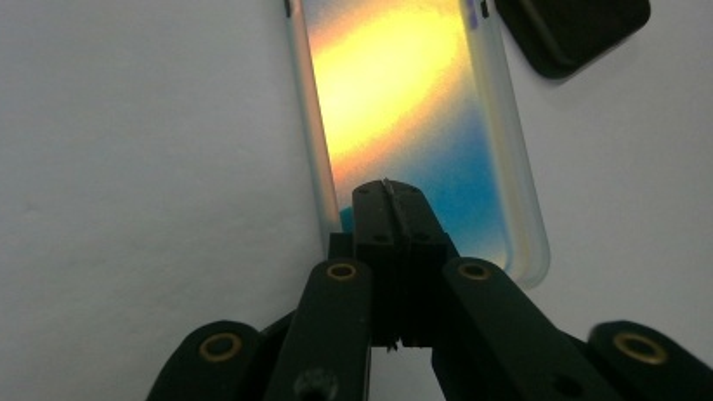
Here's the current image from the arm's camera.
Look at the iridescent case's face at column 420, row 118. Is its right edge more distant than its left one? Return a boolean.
true
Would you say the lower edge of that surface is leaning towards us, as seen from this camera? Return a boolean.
true
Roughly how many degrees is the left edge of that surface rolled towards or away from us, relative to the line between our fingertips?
towards by 19°
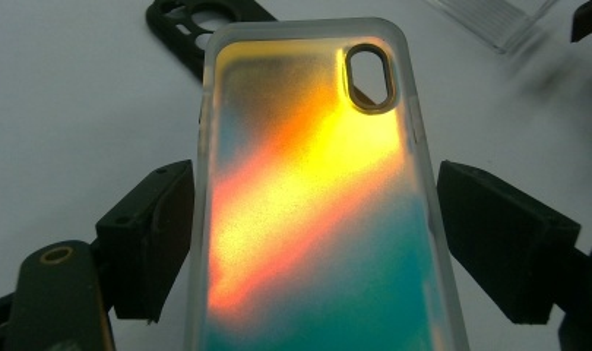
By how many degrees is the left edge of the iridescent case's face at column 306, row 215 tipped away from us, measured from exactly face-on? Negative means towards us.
-2
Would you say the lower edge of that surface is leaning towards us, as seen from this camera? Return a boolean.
true
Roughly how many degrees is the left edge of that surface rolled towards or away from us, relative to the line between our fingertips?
away by 2°
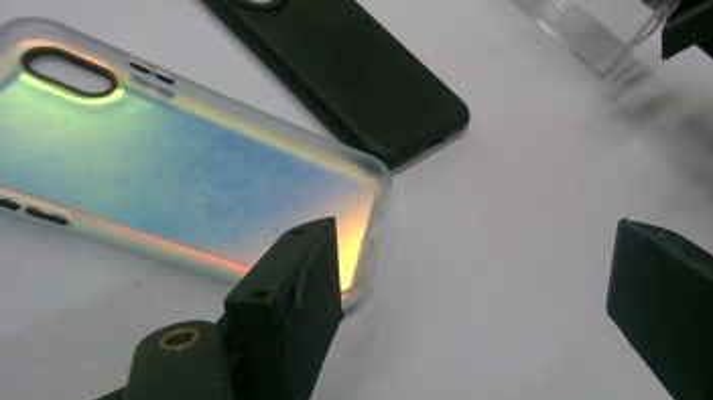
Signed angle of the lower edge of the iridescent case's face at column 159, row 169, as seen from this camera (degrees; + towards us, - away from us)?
39
